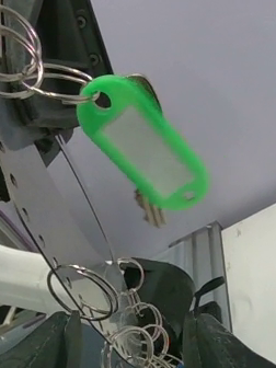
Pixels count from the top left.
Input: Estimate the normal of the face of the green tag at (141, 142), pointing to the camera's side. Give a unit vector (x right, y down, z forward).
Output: [-0.15, 0.45, -0.88]
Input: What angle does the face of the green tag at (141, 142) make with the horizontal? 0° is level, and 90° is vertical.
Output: 88°
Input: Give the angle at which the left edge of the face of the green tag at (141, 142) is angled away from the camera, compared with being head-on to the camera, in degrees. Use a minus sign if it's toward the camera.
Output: 9
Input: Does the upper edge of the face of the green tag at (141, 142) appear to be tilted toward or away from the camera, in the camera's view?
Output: toward
